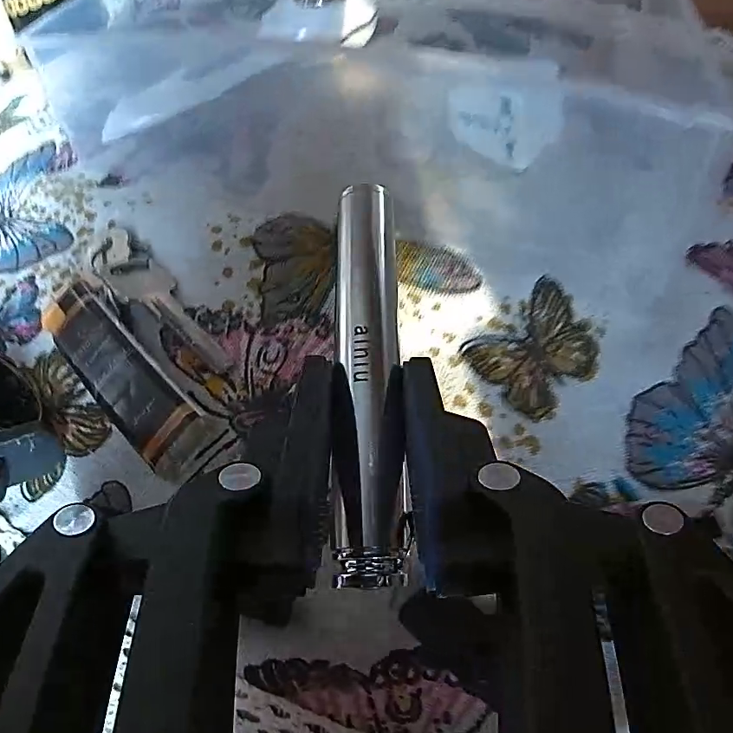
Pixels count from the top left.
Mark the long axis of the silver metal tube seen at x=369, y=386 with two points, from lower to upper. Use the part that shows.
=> x=378, y=586 and x=361, y=184
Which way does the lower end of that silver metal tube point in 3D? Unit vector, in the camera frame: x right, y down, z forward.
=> x=0.04, y=0.92, z=-0.38
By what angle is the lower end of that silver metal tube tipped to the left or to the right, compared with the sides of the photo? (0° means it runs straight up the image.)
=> To the right by 2 degrees.
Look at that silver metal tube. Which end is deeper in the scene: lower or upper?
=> The upper end.
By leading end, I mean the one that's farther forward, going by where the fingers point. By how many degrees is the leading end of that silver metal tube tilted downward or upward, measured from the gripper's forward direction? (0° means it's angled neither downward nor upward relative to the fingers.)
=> Upward by 40 degrees.
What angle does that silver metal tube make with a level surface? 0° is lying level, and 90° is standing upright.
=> 6 degrees.
